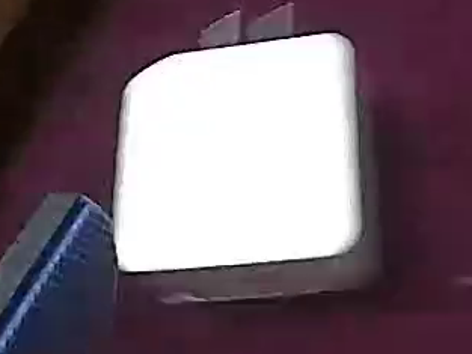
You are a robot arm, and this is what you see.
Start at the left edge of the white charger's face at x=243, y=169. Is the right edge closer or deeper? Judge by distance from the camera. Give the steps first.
Normal (right, down, forward): [-0.30, -0.39, -0.87]
Result: Closer.
